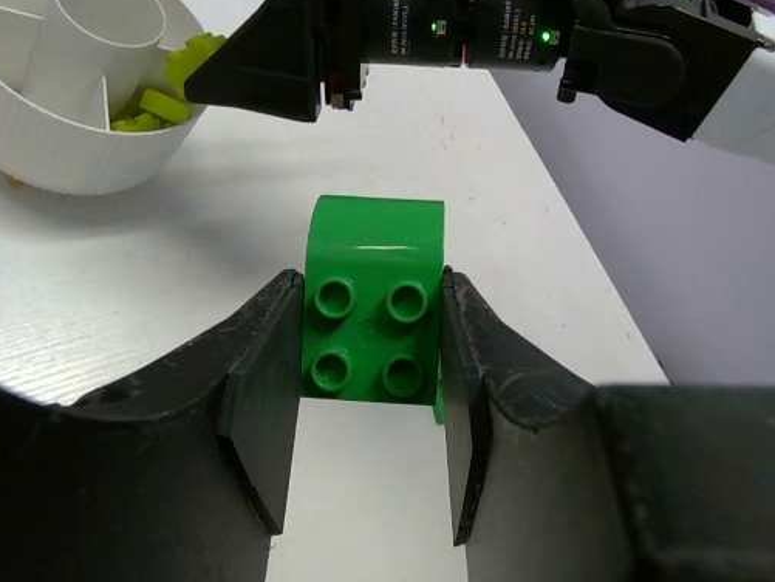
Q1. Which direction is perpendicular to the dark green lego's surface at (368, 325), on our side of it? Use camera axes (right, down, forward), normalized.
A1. x=-0.05, y=0.16, z=-0.99

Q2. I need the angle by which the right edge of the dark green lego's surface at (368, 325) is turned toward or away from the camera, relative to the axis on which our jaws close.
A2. Toward the camera by 2°.

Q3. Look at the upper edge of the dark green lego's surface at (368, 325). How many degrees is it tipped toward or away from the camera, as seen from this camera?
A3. Toward the camera by 12°.

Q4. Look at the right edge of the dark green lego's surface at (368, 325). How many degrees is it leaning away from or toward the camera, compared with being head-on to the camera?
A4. Toward the camera by 5°.

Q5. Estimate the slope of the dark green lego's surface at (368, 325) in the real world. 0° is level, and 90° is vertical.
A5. 53°.

